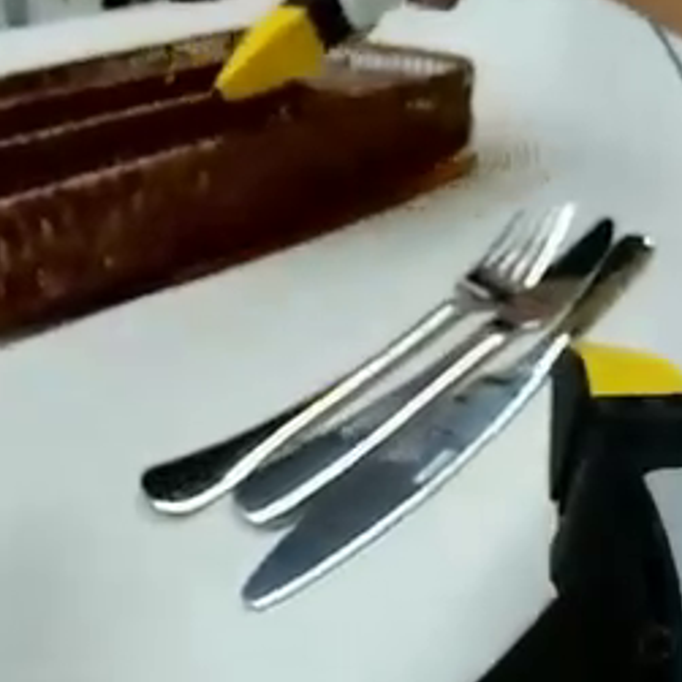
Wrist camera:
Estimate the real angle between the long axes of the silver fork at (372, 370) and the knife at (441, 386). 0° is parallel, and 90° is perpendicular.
2°
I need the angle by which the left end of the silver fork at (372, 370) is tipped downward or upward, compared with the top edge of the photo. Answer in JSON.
{"direction": "down", "degrees": 35}
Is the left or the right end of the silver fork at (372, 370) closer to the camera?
left
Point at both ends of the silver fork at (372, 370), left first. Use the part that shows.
(149, 502) and (572, 204)
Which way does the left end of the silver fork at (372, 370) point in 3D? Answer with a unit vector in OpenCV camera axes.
(-0.70, 0.44, -0.56)
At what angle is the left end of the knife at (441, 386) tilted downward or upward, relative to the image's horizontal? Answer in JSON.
{"direction": "down", "degrees": 39}
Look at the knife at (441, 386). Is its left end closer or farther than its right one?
closer
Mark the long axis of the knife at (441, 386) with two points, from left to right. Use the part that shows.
(246, 517) and (612, 224)
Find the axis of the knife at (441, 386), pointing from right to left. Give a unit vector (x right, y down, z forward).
(-0.73, 0.42, -0.54)
